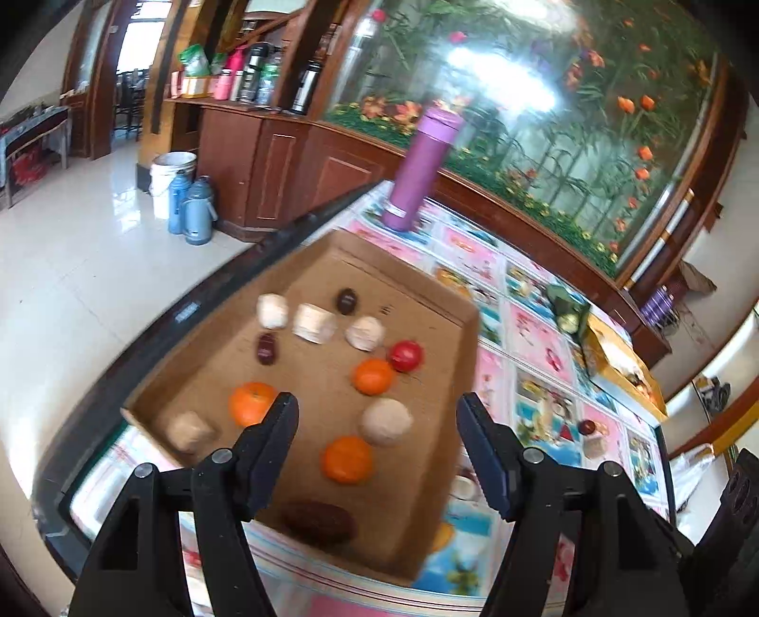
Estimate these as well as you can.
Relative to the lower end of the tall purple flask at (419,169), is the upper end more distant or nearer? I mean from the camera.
Nearer.
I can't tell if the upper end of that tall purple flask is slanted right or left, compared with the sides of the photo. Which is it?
Right.
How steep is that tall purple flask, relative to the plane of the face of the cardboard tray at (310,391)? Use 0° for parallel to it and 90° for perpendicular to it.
88 degrees.
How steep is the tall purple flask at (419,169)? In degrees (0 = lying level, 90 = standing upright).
87 degrees.
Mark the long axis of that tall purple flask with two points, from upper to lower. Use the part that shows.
(445,109) and (393,229)
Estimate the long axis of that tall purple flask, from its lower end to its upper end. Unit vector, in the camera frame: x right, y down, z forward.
(0.32, -0.70, -0.63)
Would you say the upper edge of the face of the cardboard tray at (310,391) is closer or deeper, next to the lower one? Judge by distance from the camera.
Deeper.
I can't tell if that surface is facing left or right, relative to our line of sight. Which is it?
Right.
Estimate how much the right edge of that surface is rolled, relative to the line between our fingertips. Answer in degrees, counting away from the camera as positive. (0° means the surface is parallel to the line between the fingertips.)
20
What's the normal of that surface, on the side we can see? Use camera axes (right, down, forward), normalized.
(0.35, -0.68, -0.64)
